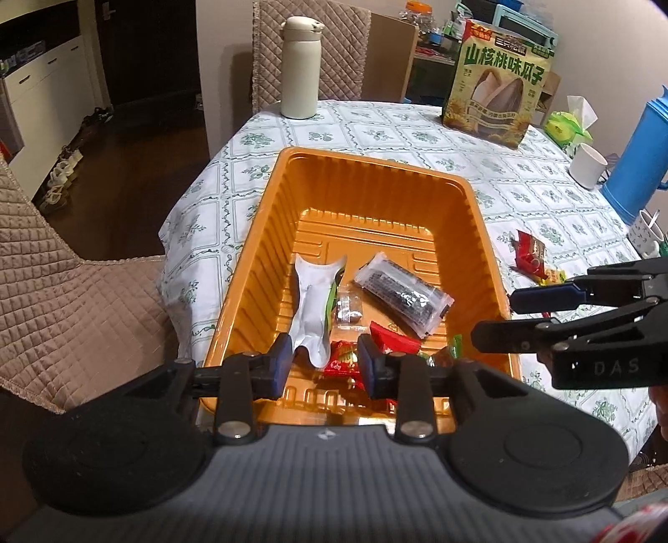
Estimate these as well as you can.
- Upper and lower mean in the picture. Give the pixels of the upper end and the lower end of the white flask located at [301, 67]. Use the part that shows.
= [306, 16] and [297, 118]
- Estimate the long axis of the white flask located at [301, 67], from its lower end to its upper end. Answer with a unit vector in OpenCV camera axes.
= x=0.13, y=-0.61, z=-0.78
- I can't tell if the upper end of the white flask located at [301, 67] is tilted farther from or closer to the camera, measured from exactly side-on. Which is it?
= closer
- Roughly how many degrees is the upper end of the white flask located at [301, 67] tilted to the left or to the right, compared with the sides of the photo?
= right by 5°
